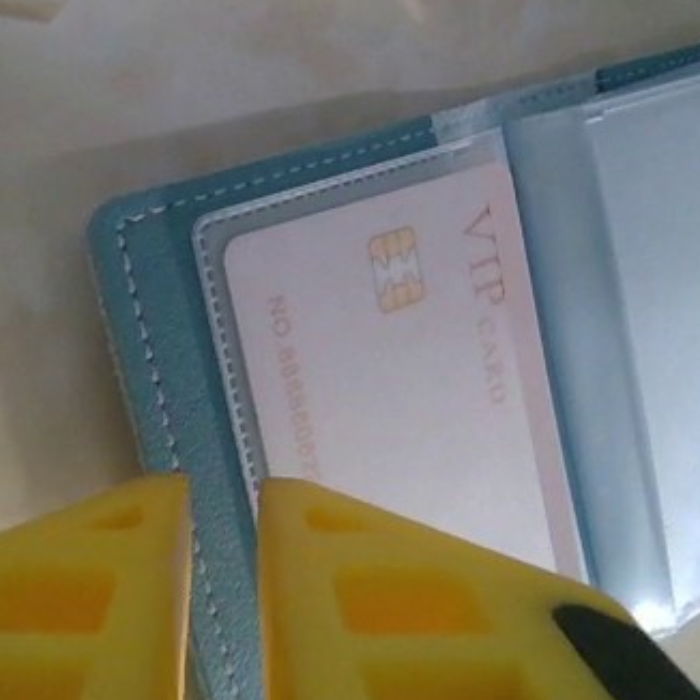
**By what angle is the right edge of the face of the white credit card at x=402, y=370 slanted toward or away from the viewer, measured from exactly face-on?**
away by 38°

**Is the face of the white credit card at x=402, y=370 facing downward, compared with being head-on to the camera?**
yep

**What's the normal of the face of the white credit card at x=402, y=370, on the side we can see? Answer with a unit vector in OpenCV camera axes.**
x=0.56, y=0.11, z=-0.82

